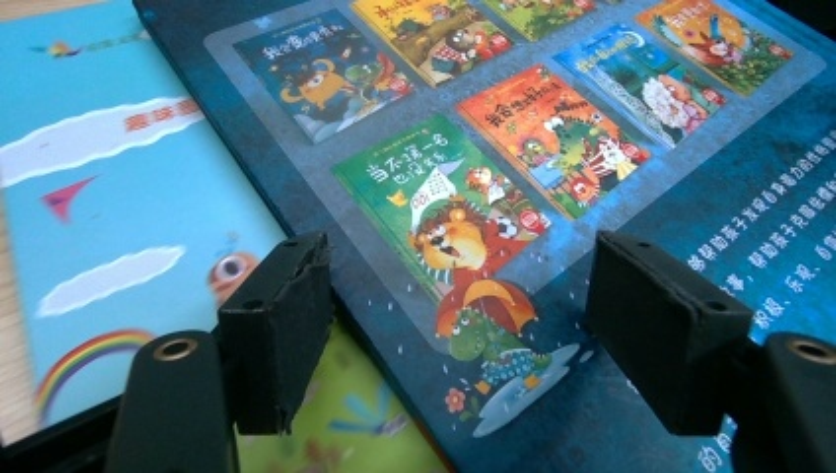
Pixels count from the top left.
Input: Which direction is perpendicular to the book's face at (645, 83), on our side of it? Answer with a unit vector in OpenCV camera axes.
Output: [0.09, -0.46, -0.88]
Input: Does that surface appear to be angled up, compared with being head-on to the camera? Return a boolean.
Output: True
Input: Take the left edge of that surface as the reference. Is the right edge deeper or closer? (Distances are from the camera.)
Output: Deeper.
